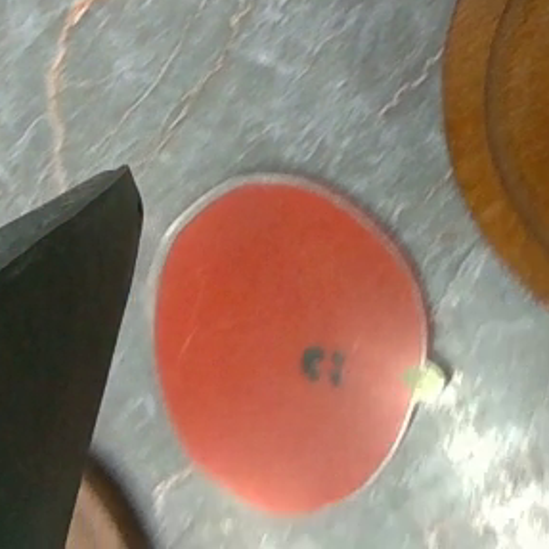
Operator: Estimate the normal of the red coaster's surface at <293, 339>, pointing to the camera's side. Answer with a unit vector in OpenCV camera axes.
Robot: [-0.50, 0.23, -0.84]
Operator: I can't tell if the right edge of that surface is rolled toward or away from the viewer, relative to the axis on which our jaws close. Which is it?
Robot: Toward
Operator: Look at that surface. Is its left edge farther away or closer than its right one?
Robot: Farther away
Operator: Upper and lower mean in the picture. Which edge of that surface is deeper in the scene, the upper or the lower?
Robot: Lower
